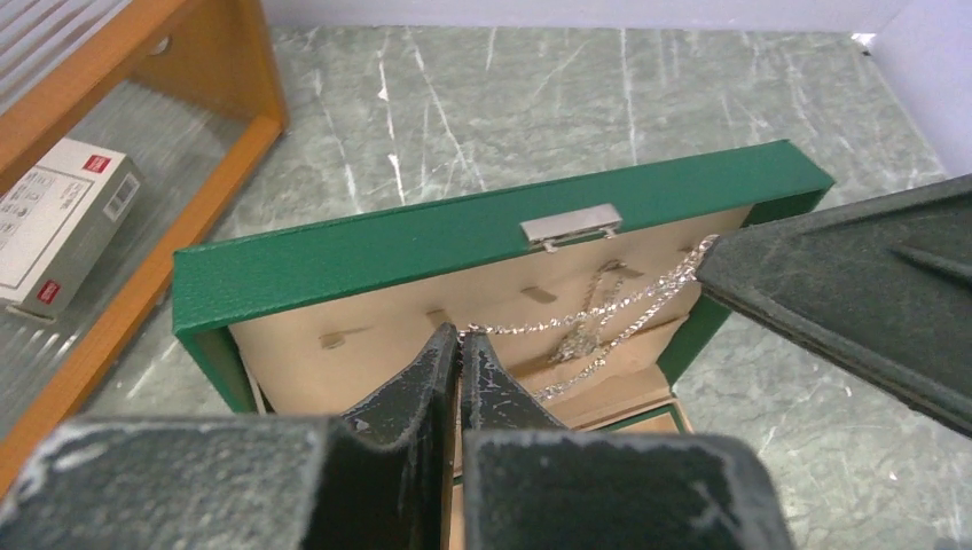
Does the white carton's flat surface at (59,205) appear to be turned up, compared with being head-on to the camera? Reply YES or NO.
YES
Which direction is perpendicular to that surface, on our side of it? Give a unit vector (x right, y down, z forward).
(0.20, -0.41, -0.89)
